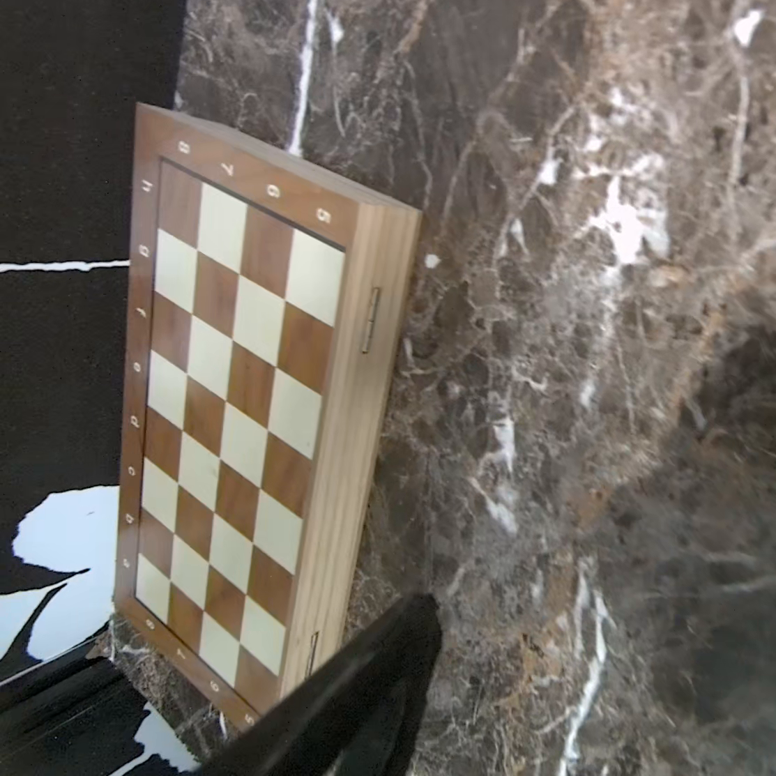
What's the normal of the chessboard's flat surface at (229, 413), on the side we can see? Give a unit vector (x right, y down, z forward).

(-0.75, 0.19, -0.64)

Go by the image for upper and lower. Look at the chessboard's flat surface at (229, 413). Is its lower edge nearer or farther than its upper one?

Farther

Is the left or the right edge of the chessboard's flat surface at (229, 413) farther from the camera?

Left

